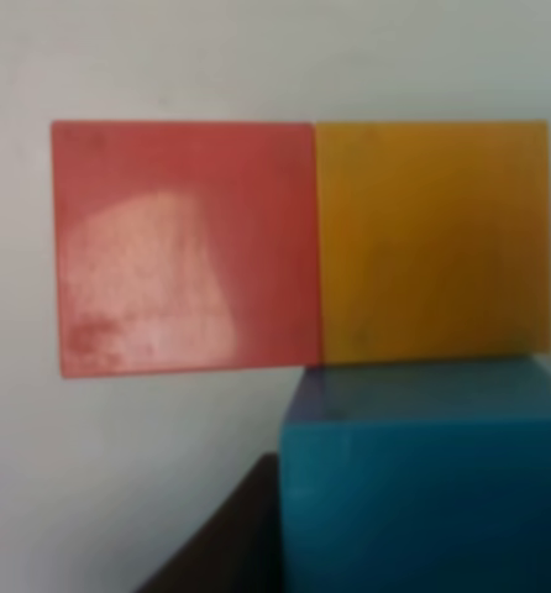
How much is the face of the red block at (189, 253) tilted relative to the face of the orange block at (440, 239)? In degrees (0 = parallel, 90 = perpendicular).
1°.
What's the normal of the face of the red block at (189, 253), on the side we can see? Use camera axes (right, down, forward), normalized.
(-0.03, 0.04, -1.00)
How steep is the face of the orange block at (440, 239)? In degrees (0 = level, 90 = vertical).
1°.
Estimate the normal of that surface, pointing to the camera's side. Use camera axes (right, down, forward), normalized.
(-0.03, 0.05, -1.00)
